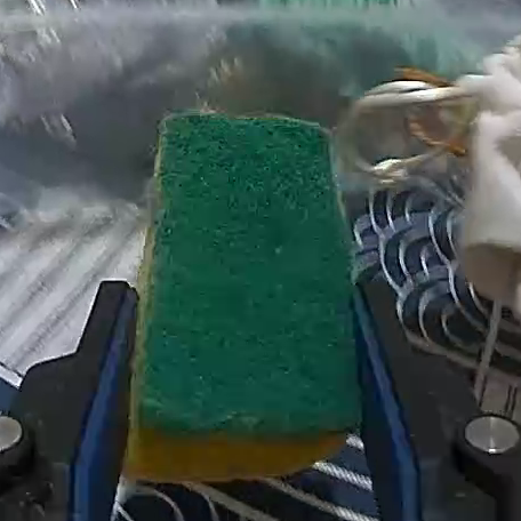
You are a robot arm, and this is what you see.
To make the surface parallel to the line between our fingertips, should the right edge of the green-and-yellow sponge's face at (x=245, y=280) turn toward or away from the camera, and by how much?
turn it 8 degrees toward the camera

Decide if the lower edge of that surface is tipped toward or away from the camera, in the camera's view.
toward the camera

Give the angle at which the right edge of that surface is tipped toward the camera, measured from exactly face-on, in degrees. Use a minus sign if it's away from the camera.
-10

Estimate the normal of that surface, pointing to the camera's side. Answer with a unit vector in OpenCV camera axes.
x=0.17, y=-0.52, z=-0.84

